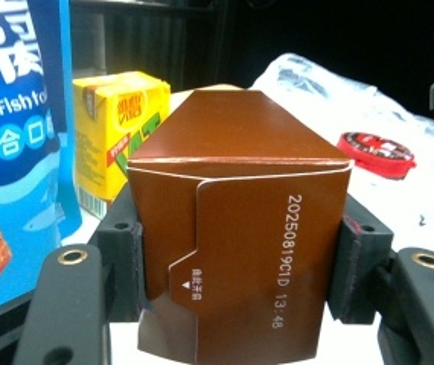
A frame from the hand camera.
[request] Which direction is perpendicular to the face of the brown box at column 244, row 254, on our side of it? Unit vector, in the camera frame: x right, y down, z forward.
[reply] (0.06, 0.37, -0.93)
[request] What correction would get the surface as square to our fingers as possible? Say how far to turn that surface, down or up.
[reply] Turn it up by 4°.
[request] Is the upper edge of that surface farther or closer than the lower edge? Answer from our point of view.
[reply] Closer.
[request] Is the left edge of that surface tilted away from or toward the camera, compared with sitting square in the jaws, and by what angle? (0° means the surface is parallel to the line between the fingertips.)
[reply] 0°.
